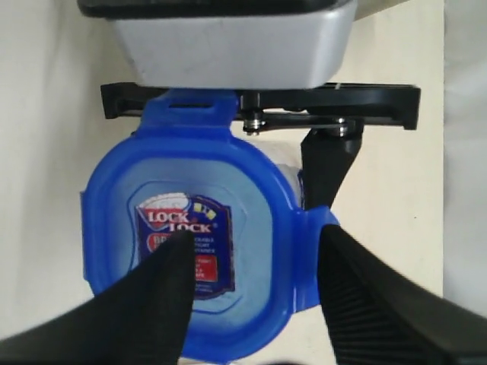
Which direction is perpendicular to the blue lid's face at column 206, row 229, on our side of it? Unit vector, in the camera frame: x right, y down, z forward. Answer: [-0.20, 0.15, -0.97]
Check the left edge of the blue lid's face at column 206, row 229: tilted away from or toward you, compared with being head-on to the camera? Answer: Away.
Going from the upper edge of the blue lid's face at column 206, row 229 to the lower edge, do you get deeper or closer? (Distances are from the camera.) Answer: Deeper.
